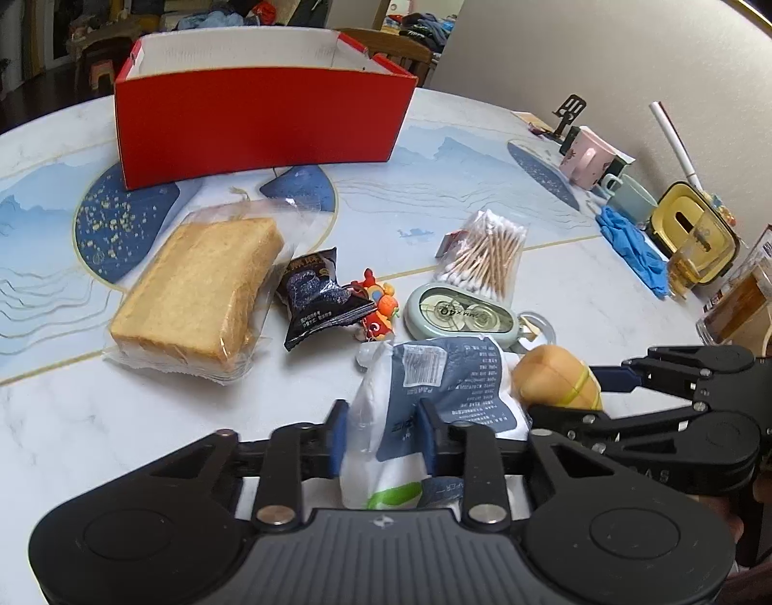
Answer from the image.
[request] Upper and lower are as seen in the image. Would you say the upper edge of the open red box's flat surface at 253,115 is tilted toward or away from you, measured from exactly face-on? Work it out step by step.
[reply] Normal (right, down, forward): (0.45, 0.79, -0.42)
Result: toward
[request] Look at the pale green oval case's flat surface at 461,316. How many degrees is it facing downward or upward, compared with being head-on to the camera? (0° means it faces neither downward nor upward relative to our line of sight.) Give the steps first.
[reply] Normal (right, down, forward): (0.17, -0.65, -0.74)
Result: 41° up
